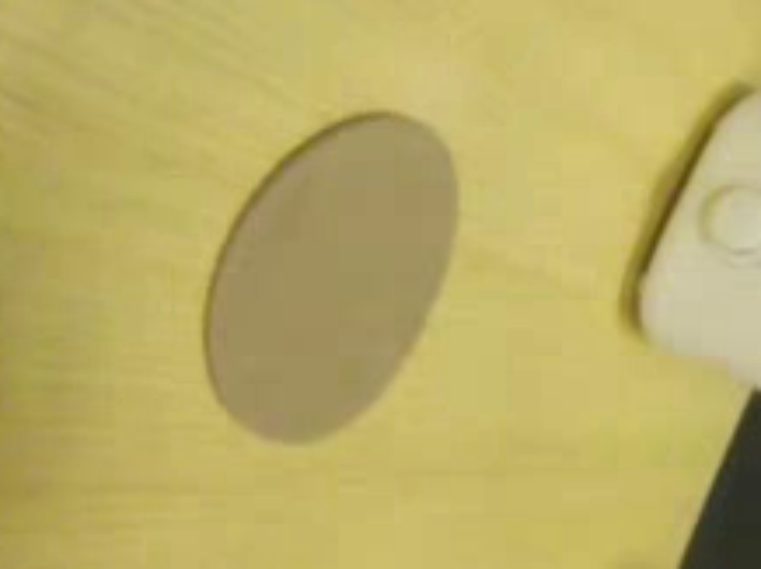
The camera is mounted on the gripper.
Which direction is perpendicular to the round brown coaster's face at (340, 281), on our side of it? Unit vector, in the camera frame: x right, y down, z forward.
x=0.73, y=0.34, z=-0.59
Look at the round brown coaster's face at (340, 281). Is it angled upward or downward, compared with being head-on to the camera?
Downward
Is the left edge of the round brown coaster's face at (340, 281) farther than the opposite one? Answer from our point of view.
Nope
